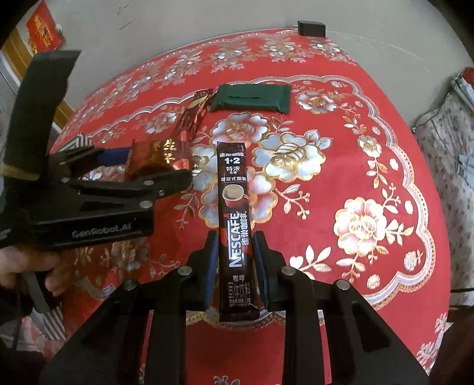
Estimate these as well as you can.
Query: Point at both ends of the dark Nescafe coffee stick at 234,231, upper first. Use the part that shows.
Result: 230,141 and 239,321
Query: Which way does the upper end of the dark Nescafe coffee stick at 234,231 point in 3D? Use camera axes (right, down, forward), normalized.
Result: [-0.05, -0.88, 0.46]
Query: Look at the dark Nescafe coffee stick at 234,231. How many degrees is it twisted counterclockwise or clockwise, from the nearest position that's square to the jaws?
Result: CCW by 4 degrees
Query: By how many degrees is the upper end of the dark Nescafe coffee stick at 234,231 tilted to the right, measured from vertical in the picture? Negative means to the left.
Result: -3
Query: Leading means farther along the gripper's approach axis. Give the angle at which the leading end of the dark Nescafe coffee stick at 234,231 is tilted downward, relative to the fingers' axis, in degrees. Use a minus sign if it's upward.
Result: -48
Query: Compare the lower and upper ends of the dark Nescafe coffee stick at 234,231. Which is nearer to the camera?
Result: lower
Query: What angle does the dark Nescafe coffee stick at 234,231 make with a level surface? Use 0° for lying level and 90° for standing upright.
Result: 1 degree
